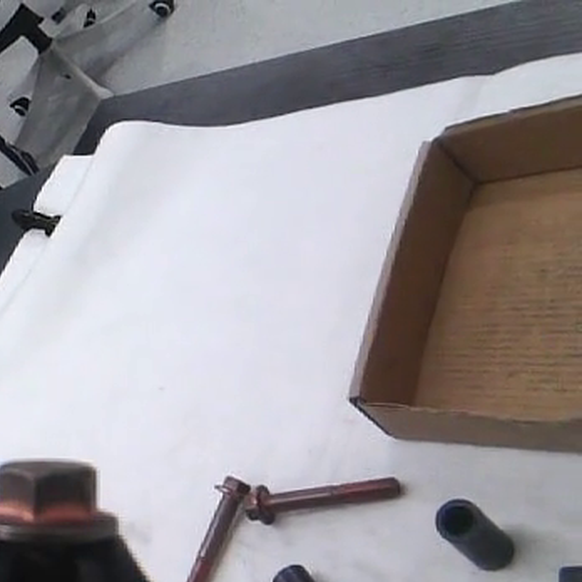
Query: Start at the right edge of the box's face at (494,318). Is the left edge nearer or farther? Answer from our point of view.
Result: farther
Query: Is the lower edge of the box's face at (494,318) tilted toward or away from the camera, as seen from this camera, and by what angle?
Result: 33 degrees toward the camera
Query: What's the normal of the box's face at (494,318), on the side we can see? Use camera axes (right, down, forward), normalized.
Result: x=-0.50, y=-0.54, z=-0.68
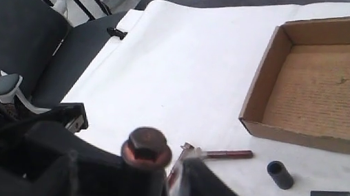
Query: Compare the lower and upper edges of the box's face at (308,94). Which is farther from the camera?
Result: the upper edge
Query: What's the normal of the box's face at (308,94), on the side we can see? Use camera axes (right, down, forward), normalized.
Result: x=-0.46, y=-0.57, z=-0.68
